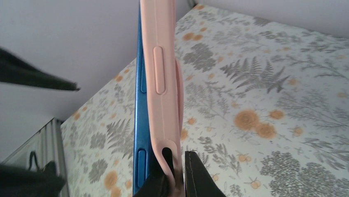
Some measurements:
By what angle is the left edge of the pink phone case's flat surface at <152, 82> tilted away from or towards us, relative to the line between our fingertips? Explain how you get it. Normal (right, down, forward): (0.12, 0.08, -0.99)
Line between the fingertips: (1.00, -0.01, -0.04)
Result: 9 degrees towards
